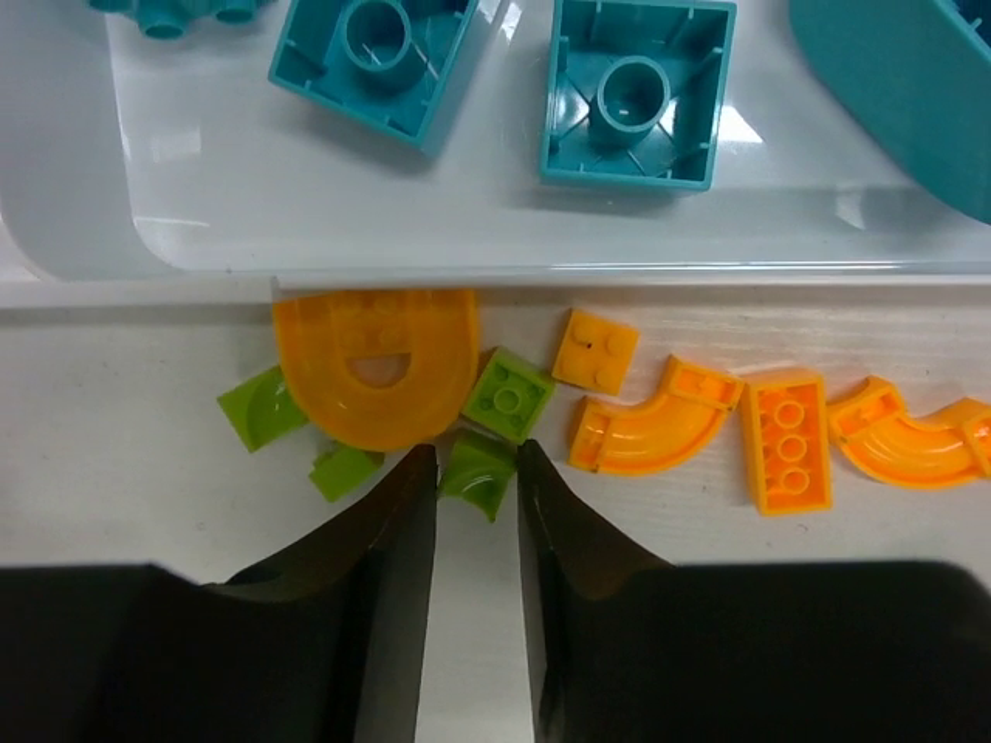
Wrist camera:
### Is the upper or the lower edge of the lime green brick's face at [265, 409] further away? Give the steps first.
Normal (right, down, forward): x=0.16, y=0.20, z=-0.97
Result: lower

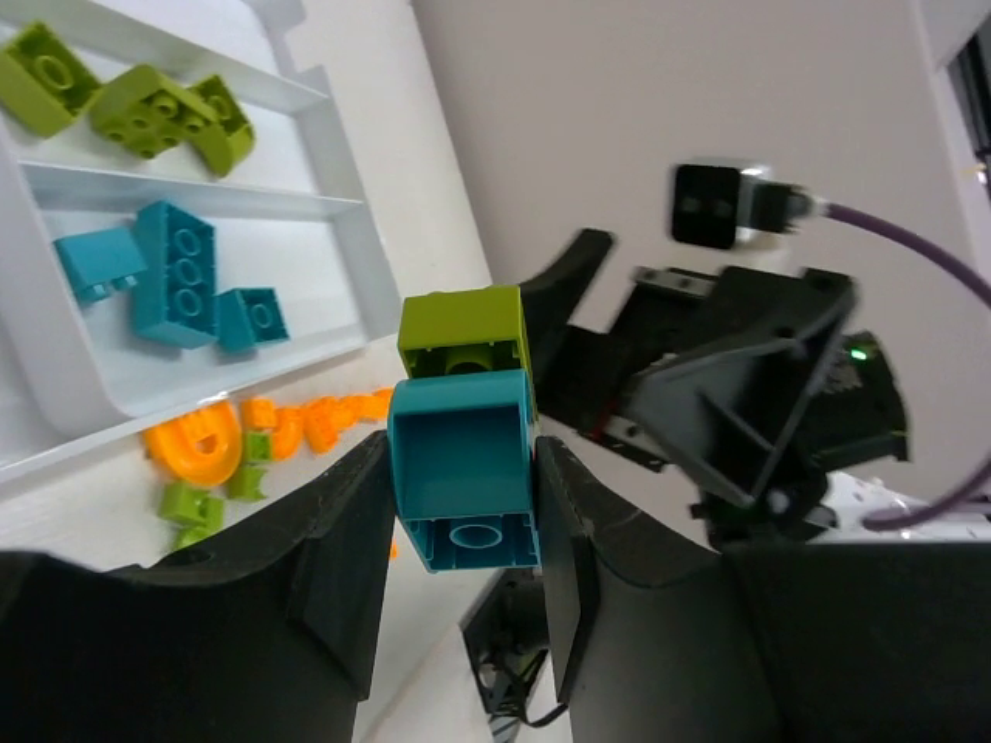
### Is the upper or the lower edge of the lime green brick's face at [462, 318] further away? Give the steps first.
Normal (right, down, forward): x=-0.01, y=-0.66, z=-0.75
Result: upper

